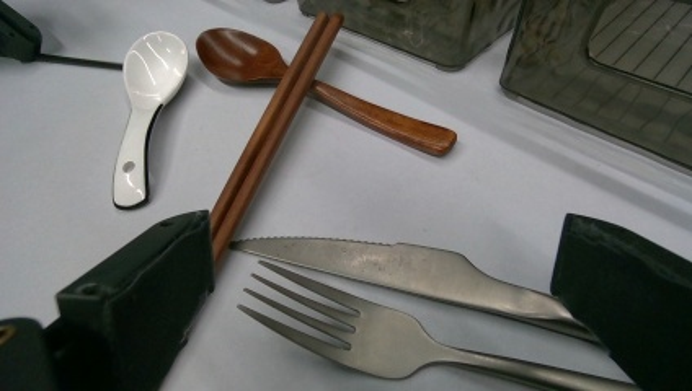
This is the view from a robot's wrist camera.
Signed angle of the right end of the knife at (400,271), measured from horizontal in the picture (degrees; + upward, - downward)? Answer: -13
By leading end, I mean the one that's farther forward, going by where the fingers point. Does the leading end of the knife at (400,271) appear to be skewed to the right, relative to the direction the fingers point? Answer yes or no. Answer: No.
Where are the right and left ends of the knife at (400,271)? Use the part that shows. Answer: (601,319) and (234,232)
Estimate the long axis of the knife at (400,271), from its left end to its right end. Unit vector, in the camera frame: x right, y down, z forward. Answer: x=0.94, y=0.17, z=-0.29
